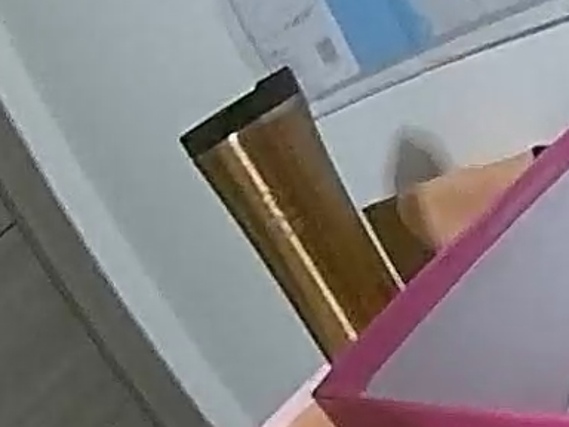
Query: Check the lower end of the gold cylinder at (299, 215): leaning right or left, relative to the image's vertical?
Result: right
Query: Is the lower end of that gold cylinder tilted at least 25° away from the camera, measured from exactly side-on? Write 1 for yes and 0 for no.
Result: 0
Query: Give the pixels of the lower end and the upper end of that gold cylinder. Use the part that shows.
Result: (367, 333) and (236, 96)
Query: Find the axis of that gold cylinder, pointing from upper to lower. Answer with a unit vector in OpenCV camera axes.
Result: x=0.50, y=0.84, z=0.22
